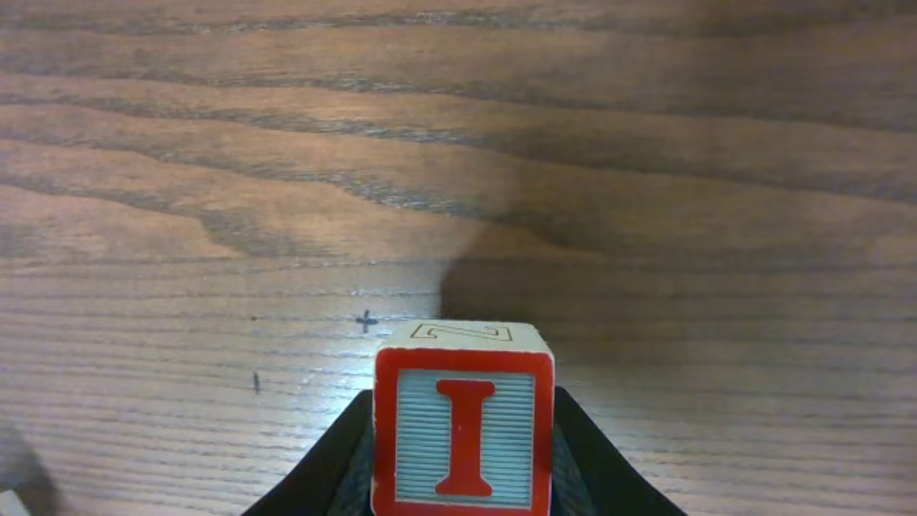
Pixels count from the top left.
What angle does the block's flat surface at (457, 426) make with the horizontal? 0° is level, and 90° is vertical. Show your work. Normal (right, down, forward): [-0.06, 0.01, -1.00]
Up: [-0.17, 0.06, -0.98]
Result: 7 degrees
